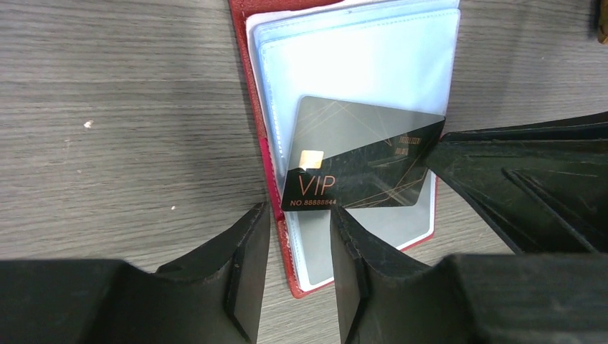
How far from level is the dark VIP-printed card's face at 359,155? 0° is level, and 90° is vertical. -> 1°
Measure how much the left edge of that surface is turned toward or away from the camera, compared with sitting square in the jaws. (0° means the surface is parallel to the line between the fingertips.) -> 22° toward the camera
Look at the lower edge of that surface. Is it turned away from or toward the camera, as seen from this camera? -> Away from the camera
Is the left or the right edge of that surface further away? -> The right edge
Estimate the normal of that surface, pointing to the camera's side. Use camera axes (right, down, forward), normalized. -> [0.39, 0.38, -0.84]
